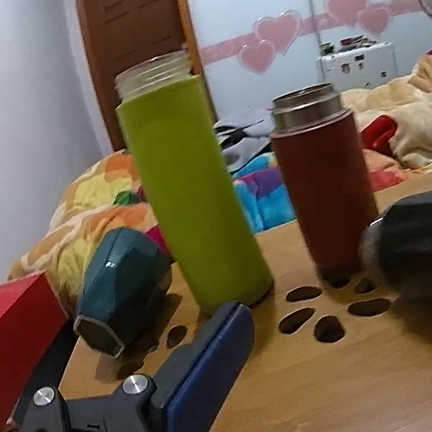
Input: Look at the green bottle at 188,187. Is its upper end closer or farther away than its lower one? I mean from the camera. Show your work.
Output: Ends: upper 150,60; lower 243,310
Axis, lower to upper (right, down, forward): x=-0.37, y=-0.89, z=-0.29
Result: closer
